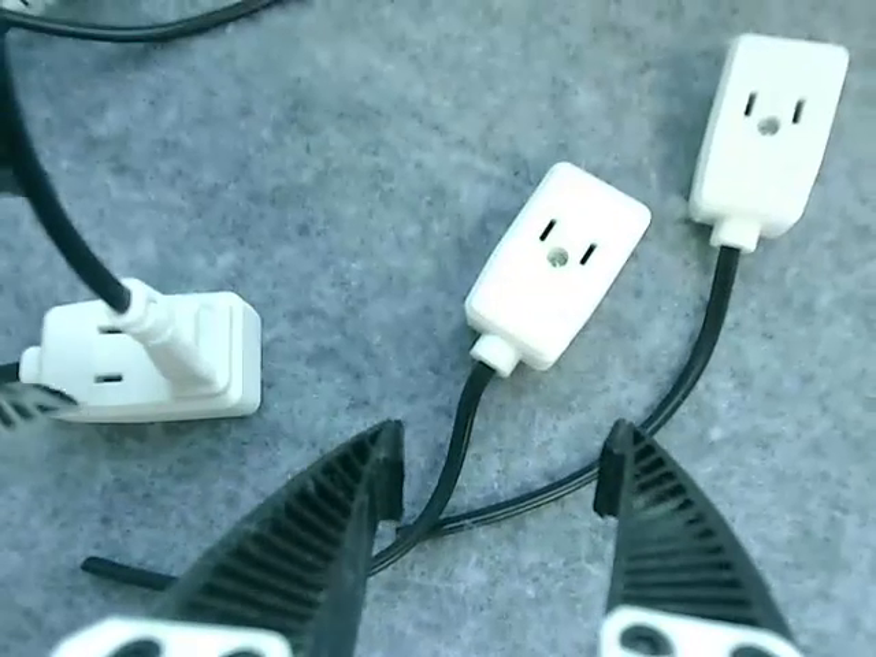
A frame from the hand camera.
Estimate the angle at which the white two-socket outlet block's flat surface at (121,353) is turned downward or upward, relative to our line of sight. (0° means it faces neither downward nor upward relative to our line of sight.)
12 degrees up

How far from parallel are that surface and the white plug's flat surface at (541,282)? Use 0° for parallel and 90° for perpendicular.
1 degree

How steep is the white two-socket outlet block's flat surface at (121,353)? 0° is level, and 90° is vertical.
3 degrees

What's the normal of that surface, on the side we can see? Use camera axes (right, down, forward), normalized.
x=-0.05, y=-0.21, z=-0.98

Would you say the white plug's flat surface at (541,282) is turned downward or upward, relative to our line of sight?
up

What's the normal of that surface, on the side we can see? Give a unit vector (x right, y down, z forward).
x=-0.05, y=-0.23, z=-0.97

